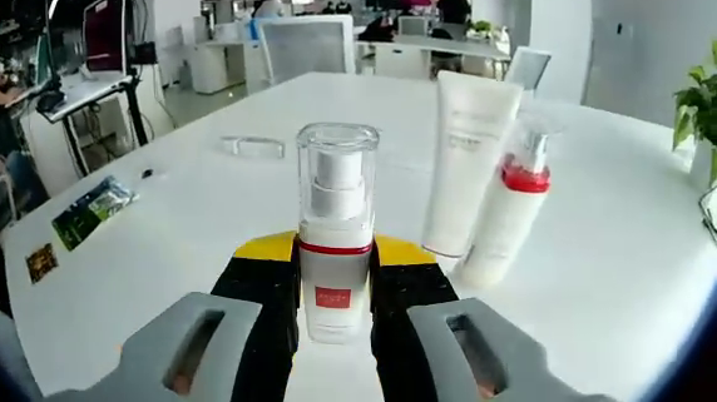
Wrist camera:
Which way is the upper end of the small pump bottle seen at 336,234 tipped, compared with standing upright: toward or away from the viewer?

Away.

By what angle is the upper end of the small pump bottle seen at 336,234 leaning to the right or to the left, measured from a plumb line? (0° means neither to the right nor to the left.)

3 degrees right.

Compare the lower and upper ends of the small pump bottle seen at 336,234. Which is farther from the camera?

Lower.

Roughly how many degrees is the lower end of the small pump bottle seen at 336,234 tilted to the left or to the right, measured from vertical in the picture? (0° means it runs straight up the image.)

3 degrees left.

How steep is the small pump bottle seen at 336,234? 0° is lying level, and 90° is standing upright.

74 degrees.

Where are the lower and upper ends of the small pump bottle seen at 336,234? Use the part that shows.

330,342 and 341,124

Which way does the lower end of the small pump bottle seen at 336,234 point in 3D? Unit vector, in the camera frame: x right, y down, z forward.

x=-0.06, y=0.92, z=0.40

